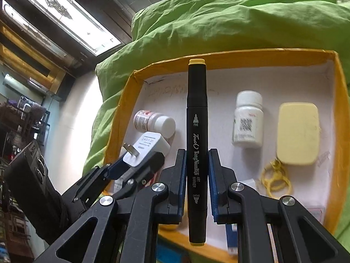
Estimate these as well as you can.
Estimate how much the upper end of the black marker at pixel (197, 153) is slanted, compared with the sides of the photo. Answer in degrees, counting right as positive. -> 0
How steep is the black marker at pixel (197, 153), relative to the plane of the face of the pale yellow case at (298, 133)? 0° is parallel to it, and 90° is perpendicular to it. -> 10°.
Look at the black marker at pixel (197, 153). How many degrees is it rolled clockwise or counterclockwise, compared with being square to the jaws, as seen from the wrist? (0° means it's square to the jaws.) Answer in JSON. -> {"direction": "none", "degrees": 0}
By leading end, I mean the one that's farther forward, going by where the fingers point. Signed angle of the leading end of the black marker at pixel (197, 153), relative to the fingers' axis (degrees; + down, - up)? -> -68
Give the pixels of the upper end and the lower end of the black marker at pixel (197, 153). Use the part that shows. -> (196, 58) and (197, 245)
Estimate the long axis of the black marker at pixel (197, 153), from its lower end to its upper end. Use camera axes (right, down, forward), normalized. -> (0.00, -1.00, 0.01)
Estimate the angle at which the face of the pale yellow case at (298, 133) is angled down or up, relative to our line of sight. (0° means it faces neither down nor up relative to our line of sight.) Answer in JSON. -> {"direction": "up", "degrees": 9}
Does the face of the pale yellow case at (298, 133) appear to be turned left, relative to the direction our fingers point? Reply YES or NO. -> YES
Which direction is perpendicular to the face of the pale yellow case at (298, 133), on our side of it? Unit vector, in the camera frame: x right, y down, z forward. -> (-0.58, -0.18, -0.79)
